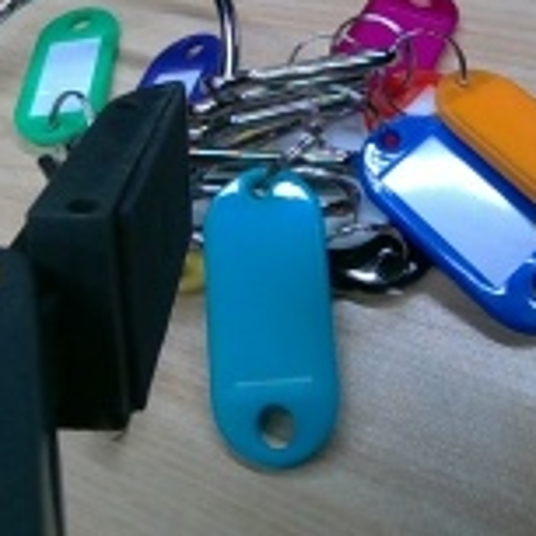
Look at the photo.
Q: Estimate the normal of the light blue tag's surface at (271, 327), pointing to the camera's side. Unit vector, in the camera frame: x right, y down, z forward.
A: (-0.25, -0.07, -0.97)
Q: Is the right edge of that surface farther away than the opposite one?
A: No
